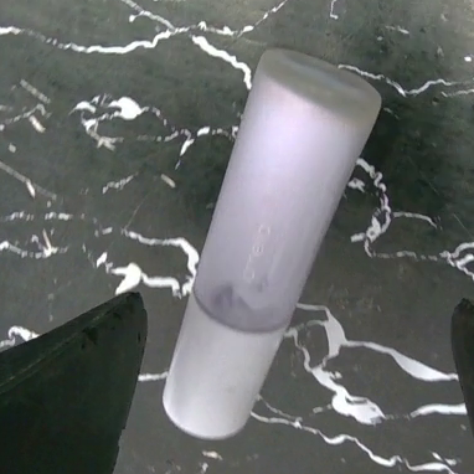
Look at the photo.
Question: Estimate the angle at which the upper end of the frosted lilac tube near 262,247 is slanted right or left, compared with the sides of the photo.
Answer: right by 19 degrees

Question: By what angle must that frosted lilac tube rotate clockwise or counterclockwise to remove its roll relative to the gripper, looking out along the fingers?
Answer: turn it counterclockwise by 20 degrees

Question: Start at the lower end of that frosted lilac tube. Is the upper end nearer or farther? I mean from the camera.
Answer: nearer

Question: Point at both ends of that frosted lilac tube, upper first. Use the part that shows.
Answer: 324,62 and 198,437

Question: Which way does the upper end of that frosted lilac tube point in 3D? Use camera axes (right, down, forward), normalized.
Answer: (0.26, -0.86, -0.44)

